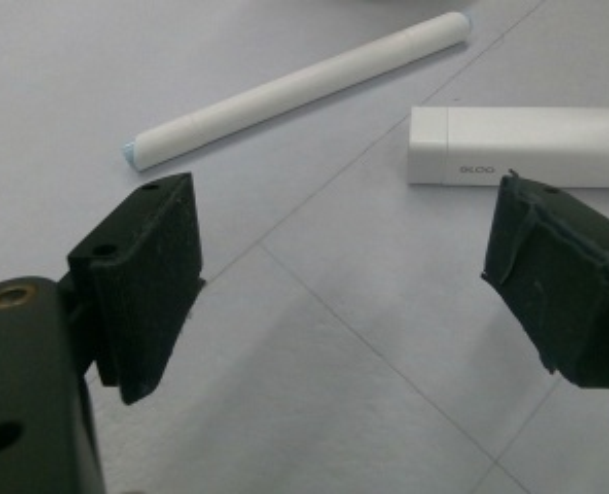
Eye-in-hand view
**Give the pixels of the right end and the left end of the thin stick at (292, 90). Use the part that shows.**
(470, 21) and (125, 156)

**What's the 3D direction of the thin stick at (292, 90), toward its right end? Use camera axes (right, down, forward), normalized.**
(0.92, -0.39, 0.07)

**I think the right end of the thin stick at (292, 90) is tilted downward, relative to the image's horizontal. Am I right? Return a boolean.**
false

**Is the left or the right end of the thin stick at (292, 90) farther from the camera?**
right

